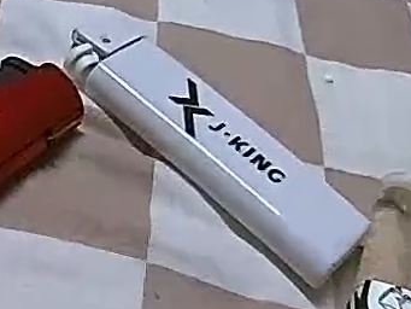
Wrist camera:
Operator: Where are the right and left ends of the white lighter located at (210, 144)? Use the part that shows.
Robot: (342, 260) and (71, 35)
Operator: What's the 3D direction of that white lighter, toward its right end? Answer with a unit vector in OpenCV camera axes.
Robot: (0.74, 0.61, -0.27)
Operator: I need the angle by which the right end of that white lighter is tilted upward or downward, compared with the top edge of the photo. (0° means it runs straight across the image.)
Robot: Down by 40 degrees.
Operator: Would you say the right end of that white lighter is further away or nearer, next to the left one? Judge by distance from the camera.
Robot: Nearer.
